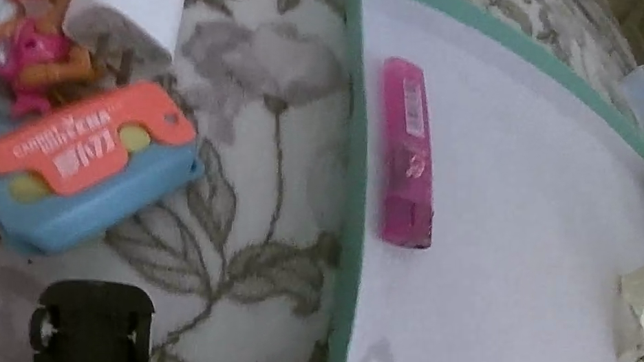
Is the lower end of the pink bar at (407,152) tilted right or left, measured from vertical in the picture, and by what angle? 1° right
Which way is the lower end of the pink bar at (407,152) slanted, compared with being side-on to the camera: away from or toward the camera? Toward
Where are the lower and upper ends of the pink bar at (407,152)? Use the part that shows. (404,247) and (401,57)
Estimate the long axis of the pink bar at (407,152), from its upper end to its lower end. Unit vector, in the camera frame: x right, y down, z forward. x=-0.12, y=0.90, z=-0.42
